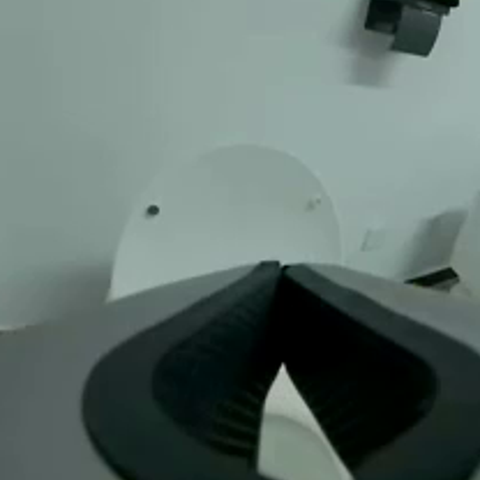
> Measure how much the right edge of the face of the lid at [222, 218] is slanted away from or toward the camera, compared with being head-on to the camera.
away by 16°
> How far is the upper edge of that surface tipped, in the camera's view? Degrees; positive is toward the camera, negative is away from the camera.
24
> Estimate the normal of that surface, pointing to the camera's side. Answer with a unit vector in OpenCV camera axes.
x=0.31, y=0.44, z=-0.84
